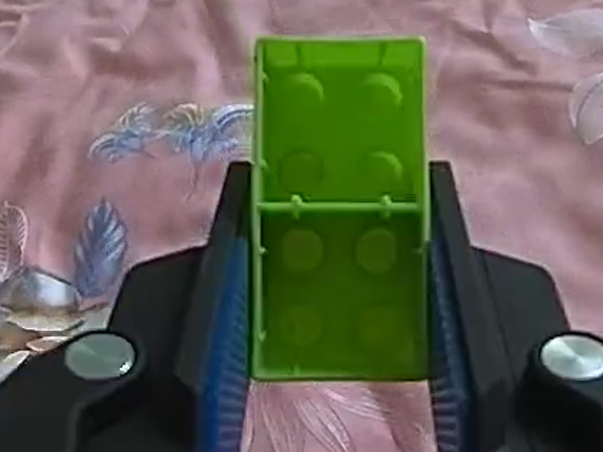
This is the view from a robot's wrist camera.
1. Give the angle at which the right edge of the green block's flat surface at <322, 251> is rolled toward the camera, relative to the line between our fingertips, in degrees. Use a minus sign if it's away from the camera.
-1
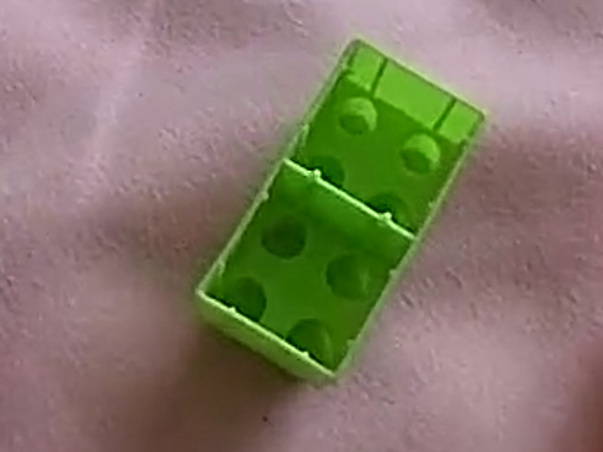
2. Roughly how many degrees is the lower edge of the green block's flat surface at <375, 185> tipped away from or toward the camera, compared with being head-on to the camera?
19° toward the camera
